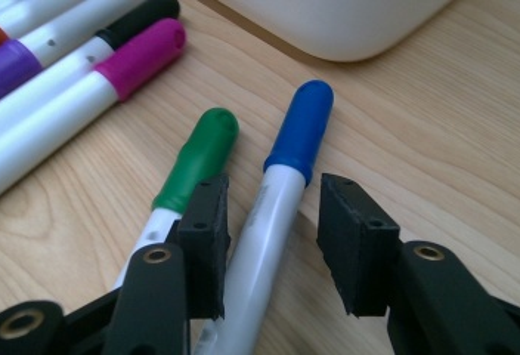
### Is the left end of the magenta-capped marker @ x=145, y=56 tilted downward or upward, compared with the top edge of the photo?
Downward.

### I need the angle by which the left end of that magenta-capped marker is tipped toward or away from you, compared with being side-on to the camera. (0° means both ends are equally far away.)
28° toward me.

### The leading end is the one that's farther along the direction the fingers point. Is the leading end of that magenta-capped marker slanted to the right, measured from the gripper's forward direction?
Yes.

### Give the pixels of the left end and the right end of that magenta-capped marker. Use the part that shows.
x=108, y=85 and x=183, y=27

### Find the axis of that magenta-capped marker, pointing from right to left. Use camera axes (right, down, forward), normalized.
x=-0.55, y=0.71, z=-0.45

